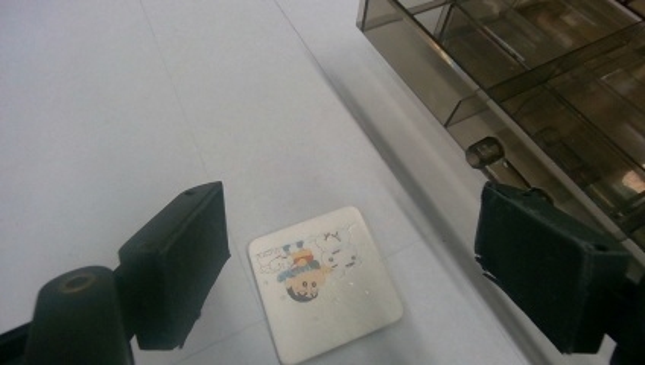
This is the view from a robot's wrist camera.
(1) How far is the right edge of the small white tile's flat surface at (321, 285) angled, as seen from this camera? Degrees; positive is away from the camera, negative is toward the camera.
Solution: 1
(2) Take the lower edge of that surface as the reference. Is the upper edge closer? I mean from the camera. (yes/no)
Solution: No.
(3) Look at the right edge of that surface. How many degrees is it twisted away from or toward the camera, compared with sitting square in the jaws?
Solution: 0 deg.
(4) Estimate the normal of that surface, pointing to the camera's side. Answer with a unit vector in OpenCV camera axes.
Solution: [0.01, -0.44, -0.90]
